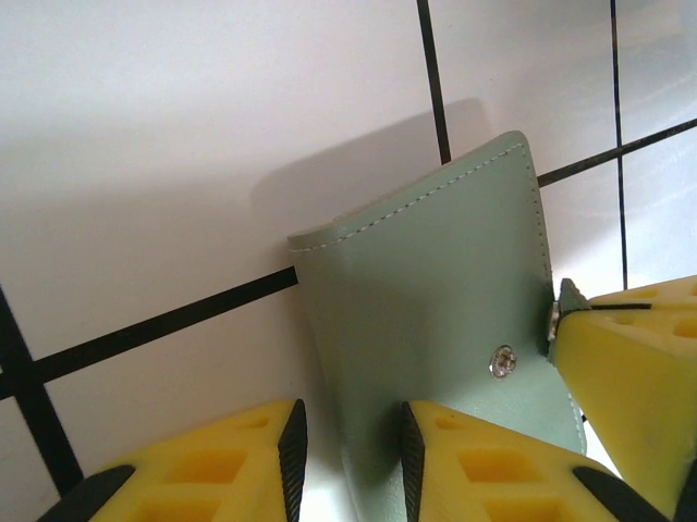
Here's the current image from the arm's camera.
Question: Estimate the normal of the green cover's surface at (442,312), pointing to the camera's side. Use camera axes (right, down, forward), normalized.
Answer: x=0.52, y=0.10, z=-0.85

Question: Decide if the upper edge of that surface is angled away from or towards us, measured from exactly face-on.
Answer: towards

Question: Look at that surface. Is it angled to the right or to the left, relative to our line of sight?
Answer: right

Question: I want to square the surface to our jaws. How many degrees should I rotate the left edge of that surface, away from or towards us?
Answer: turn it 32 degrees away from us

